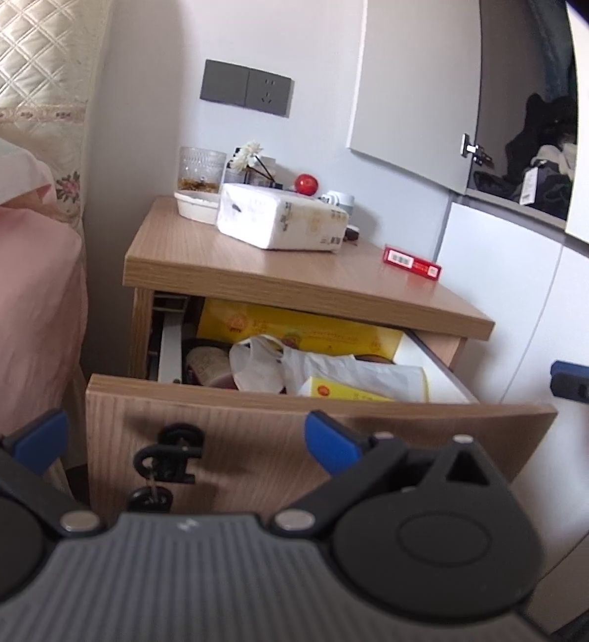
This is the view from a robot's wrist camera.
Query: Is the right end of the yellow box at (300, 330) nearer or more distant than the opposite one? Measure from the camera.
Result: More distant.
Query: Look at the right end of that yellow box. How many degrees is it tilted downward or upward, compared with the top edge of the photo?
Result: 9 deg down.
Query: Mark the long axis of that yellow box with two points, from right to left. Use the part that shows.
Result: (400, 347) and (199, 314)
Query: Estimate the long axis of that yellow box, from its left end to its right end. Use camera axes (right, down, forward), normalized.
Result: [0.87, 0.15, 0.46]
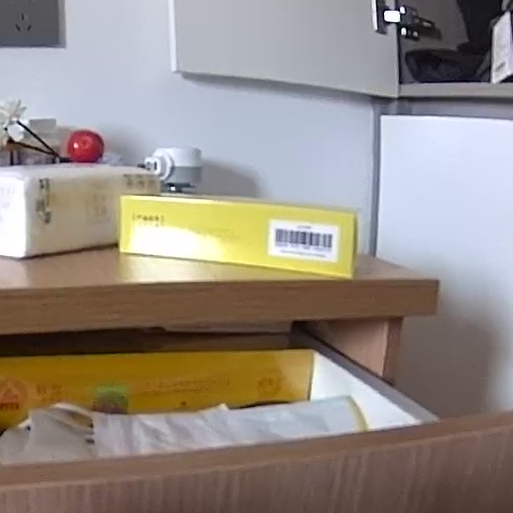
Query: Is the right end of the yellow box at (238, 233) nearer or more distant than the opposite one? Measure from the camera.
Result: Nearer.
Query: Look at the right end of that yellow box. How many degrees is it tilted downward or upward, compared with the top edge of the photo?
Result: 8 deg down.
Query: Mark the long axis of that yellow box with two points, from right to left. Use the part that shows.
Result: (356, 250) and (119, 219)
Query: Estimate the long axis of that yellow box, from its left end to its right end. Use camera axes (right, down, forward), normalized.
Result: [0.97, 0.13, -0.21]
